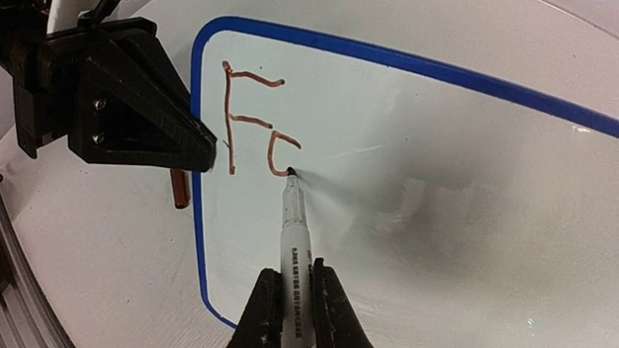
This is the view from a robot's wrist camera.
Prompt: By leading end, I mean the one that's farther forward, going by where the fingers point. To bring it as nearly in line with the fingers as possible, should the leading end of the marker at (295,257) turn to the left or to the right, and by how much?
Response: turn it 1° right

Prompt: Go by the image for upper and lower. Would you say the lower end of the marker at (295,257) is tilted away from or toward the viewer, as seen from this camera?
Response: toward

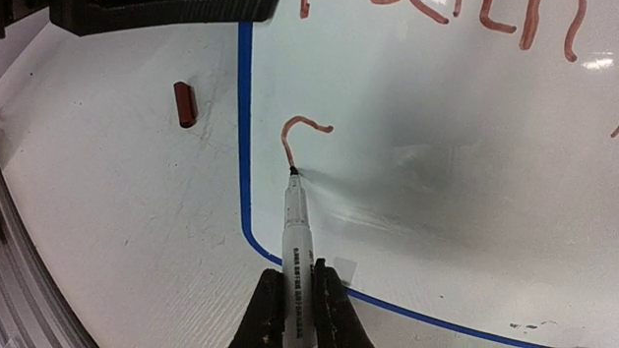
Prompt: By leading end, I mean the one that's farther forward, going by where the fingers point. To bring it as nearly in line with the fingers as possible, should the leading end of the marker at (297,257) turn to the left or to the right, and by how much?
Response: turn it 1° right

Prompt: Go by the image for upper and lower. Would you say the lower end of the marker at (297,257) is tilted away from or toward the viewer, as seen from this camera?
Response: toward

